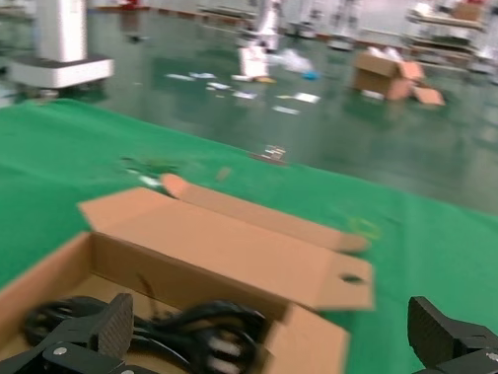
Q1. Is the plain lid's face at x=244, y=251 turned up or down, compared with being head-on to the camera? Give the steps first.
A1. Normal (right, down, forward): (0.22, -0.95, -0.20)
Result: up

